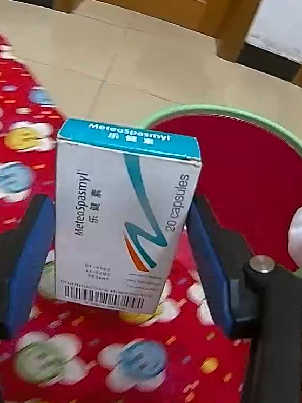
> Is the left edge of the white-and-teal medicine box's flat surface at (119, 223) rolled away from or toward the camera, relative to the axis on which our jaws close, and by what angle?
7° away.
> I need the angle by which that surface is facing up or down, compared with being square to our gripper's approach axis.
6° down.
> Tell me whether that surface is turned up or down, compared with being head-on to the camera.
Down.
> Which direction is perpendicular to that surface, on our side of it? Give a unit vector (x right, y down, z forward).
[-0.04, 0.58, -0.81]
